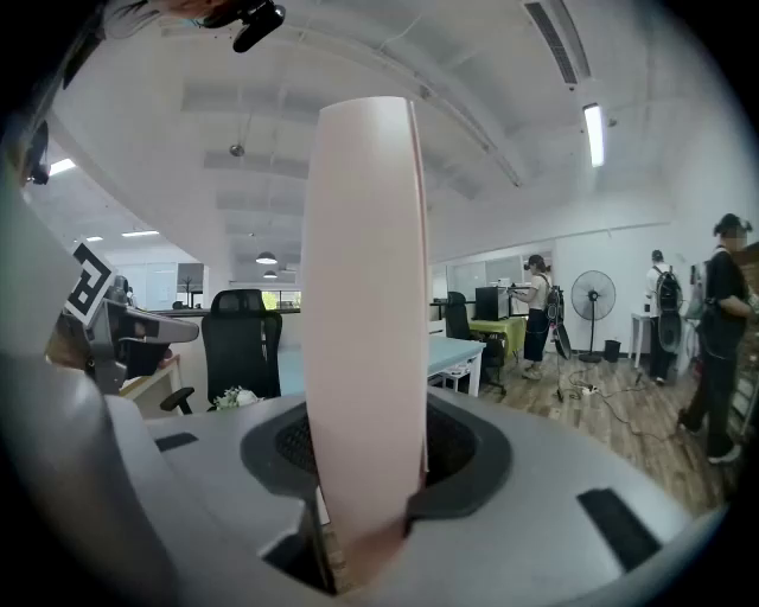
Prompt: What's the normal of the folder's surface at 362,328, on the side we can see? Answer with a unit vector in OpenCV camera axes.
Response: [0.00, -0.01, -1.00]

